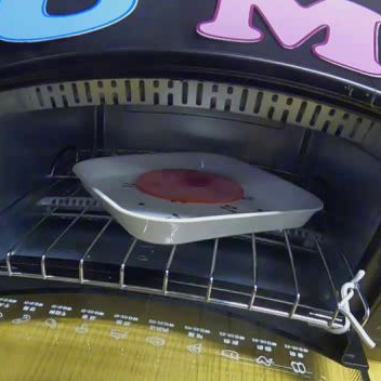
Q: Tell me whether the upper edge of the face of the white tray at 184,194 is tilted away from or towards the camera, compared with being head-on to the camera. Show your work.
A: Normal (right, down, forward): [0.14, -0.91, -0.40]
Result: away from the camera
